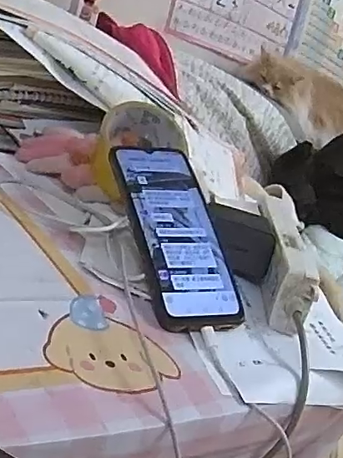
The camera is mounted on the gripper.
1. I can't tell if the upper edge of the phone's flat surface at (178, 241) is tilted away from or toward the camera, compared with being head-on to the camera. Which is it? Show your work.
Normal (right, down, forward): x=0.39, y=-0.59, z=-0.70
Result: Away
